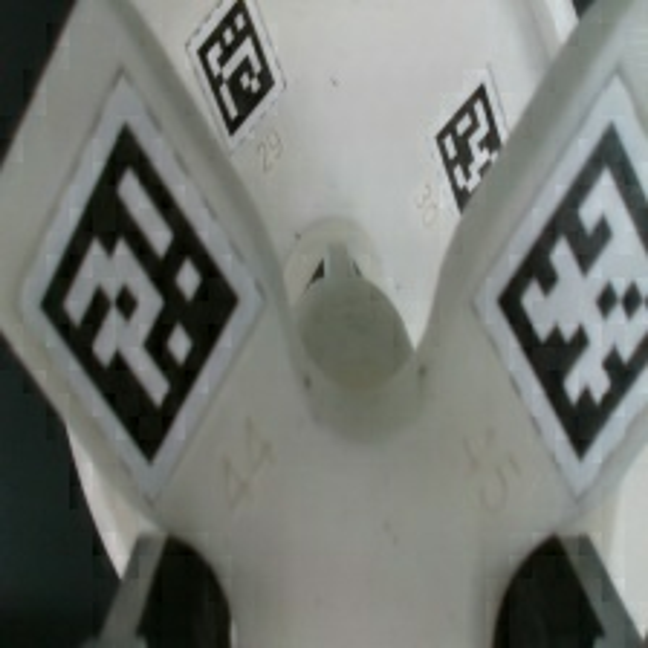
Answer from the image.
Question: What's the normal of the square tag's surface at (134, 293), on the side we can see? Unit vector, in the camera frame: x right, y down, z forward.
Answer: x=0.03, y=0.31, z=-0.95

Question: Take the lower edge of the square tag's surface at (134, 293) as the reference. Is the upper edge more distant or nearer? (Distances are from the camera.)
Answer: Nearer.

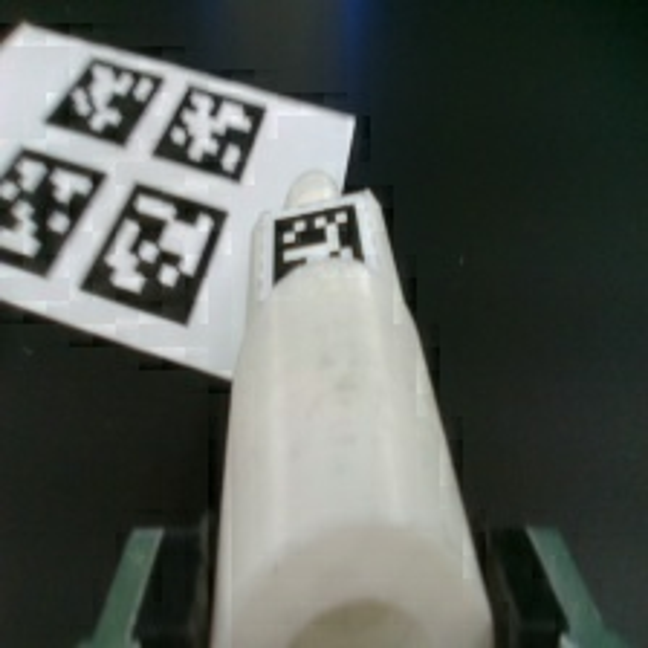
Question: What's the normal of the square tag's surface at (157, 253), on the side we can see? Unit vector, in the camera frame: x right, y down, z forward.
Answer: x=0.04, y=-0.74, z=-0.67

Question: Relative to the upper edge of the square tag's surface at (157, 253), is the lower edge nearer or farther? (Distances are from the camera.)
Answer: Nearer.

